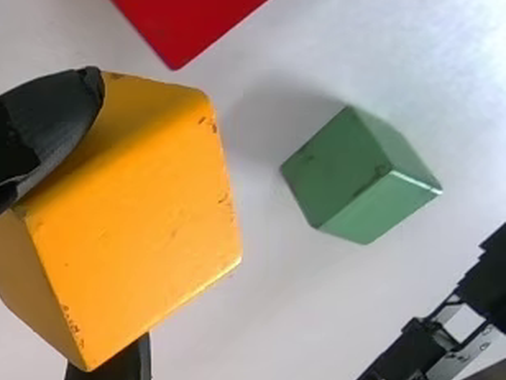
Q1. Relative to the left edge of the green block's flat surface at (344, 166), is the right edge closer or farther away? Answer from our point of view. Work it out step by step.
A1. Normal (right, down, forward): (-0.61, -0.23, -0.76)
Result: Closer.

